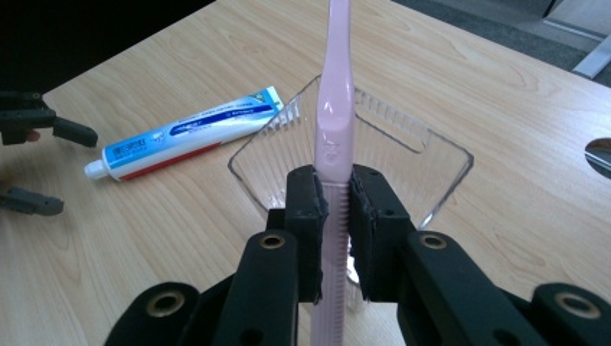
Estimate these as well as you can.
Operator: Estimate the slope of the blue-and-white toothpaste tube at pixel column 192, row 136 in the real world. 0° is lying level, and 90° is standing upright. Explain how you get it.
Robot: Ends: left column 87, row 176; right column 281, row 101
Axis, right to left (right, down, forward): (-0.89, 0.40, -0.22)
Up: (-0.12, -0.54, -0.83)
Result: 4 degrees
